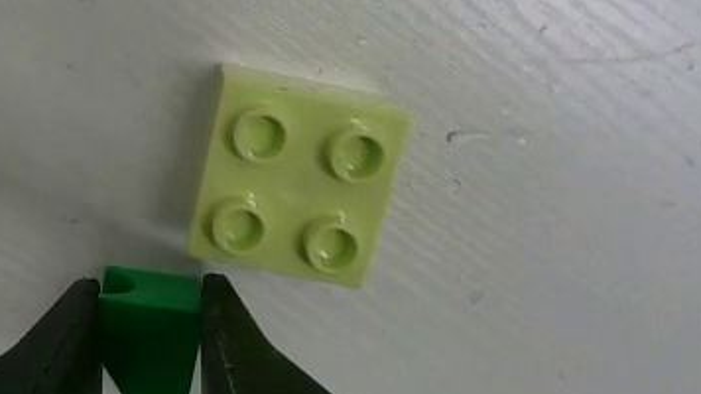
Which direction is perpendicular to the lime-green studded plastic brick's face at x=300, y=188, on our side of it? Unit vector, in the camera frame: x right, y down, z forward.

x=0.20, y=0.23, z=-0.95

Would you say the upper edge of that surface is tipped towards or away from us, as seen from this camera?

towards

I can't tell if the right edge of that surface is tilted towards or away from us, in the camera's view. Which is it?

away

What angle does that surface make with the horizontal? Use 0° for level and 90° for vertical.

3°

